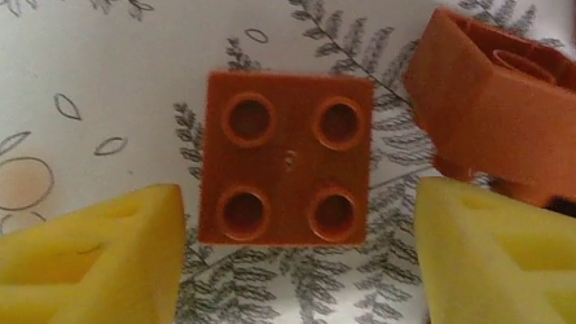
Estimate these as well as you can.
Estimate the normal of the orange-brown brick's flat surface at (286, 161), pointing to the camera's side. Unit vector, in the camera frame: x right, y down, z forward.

[0.07, 0.19, -0.98]

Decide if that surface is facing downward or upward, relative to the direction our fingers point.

Up

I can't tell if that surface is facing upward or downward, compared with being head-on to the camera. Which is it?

Down

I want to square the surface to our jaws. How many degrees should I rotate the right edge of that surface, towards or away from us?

Turn it 5° towards us

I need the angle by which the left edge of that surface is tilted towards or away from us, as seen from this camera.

4° towards

